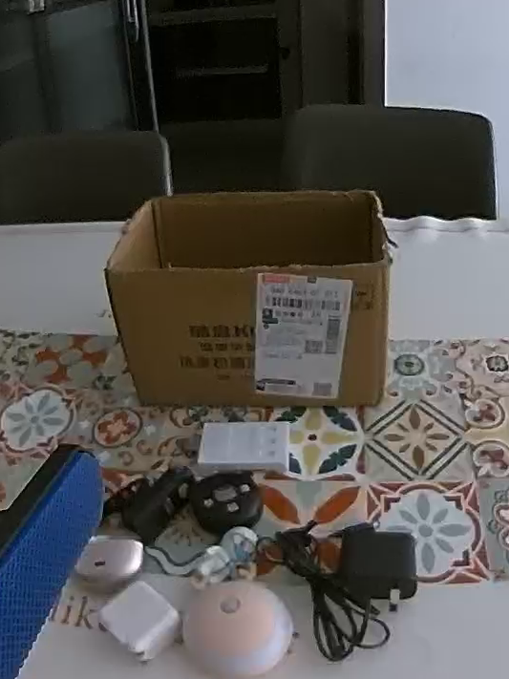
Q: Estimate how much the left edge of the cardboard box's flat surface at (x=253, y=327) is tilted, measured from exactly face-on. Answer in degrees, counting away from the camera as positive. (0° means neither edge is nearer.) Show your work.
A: Normal (right, down, forward): [-0.11, 0.64, -0.77]
Result: 8
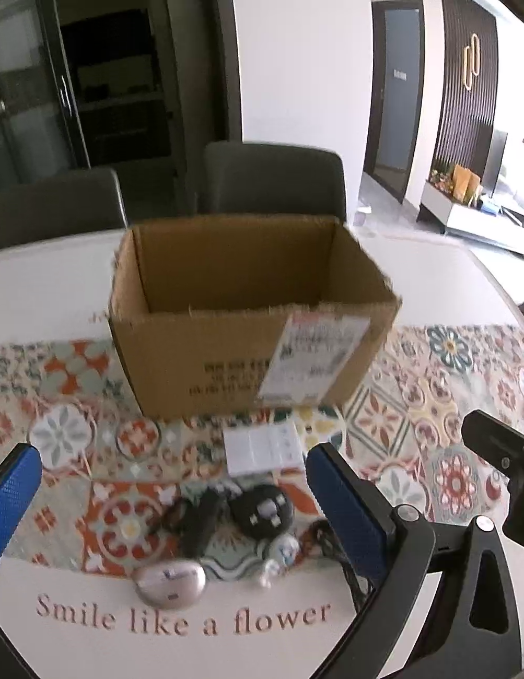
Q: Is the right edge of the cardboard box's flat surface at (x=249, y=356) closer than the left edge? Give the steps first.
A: Normal (right, down, forward): [0.19, 0.75, -0.63]
Result: Nope
